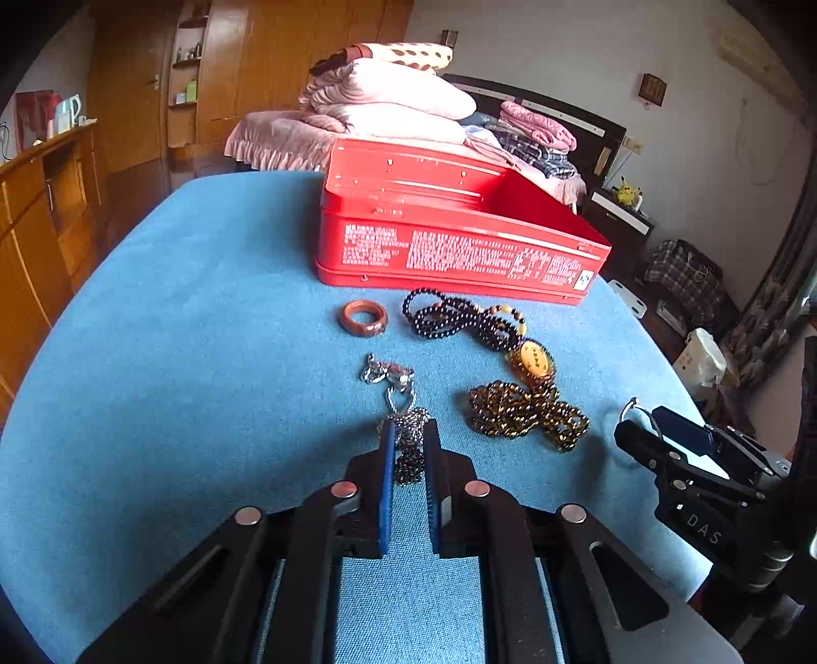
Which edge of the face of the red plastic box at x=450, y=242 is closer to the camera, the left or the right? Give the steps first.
Normal (right, down, forward): x=0.17, y=0.69, z=-0.70
Result: Left.

